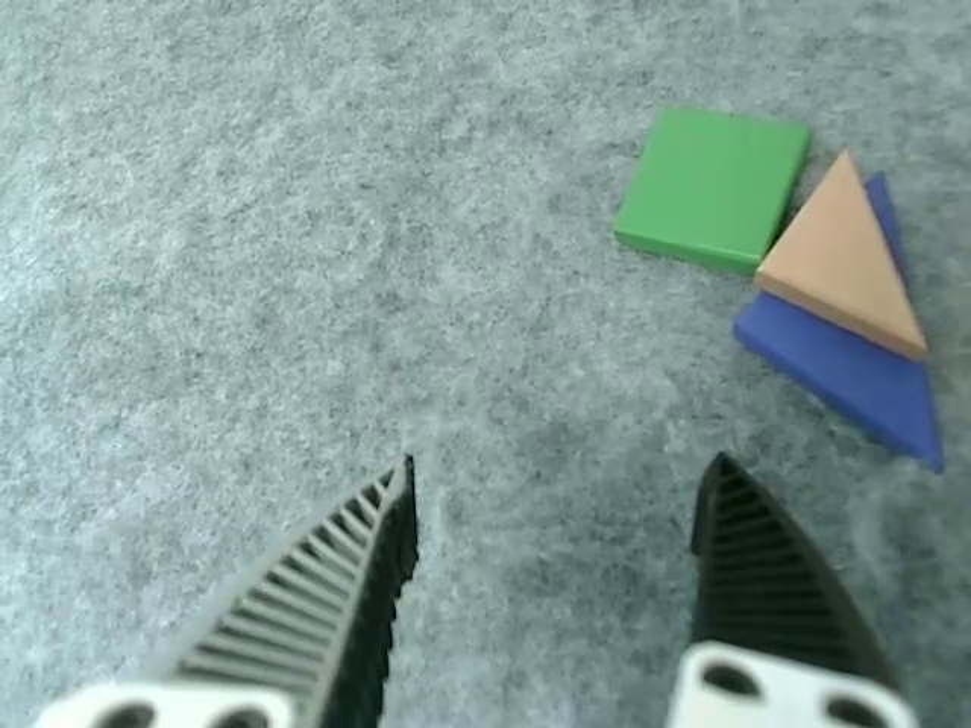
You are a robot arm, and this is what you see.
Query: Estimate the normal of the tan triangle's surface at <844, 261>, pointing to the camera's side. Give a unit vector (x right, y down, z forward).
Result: [-0.28, -0.33, -0.90]
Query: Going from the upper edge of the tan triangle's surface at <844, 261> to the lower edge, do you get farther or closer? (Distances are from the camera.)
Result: closer
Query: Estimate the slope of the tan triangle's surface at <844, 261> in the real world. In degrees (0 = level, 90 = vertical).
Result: 1°
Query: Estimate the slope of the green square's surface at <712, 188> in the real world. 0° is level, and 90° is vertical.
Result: 2°
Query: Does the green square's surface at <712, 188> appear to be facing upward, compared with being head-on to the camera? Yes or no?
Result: yes
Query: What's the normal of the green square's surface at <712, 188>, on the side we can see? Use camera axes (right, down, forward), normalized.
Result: [-0.28, -0.30, -0.91]
